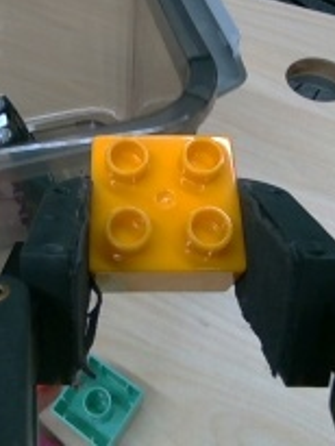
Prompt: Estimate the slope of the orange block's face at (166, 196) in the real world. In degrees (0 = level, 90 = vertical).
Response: 8°.

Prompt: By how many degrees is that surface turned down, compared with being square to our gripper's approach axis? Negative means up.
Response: -45

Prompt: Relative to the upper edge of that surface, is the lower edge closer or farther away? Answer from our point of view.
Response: Closer.

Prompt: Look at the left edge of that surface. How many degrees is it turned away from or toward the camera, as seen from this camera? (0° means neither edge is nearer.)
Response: 3° toward the camera.

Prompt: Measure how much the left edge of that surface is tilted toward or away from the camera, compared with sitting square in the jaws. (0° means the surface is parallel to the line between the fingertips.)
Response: 2° away from the camera.

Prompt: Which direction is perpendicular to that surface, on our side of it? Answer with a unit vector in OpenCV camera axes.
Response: [0.05, -0.39, -0.92]

